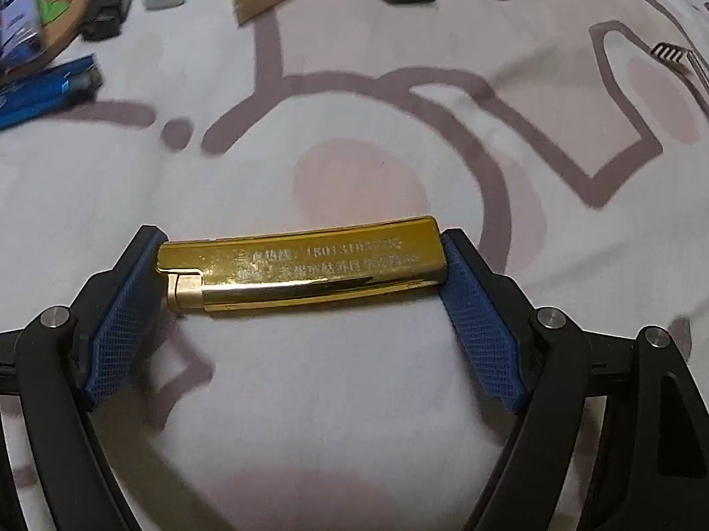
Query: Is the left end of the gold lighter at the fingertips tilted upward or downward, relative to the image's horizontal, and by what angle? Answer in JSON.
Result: {"direction": "down", "degrees": 6}
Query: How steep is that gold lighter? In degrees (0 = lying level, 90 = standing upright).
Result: 1°
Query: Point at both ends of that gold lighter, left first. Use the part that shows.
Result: [157, 278] and [443, 249]
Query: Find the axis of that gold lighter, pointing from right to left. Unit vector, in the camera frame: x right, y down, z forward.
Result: [-0.98, 0.13, -0.14]
